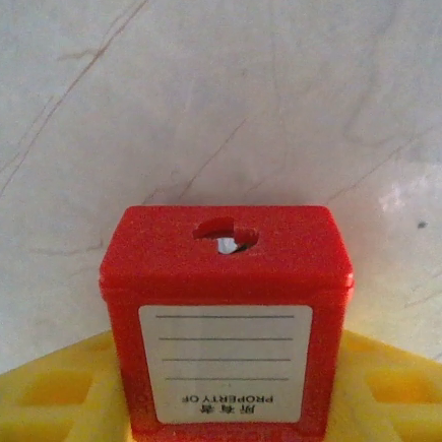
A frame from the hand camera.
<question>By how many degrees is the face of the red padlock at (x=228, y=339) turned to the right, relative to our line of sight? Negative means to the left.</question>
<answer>-1</answer>
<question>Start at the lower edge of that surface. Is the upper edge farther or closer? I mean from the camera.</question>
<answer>closer</answer>
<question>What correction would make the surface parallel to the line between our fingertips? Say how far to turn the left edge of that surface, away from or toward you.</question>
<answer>turn it 1° toward me</answer>
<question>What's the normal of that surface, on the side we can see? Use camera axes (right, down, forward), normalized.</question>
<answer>[-0.03, 0.48, -0.88]</answer>
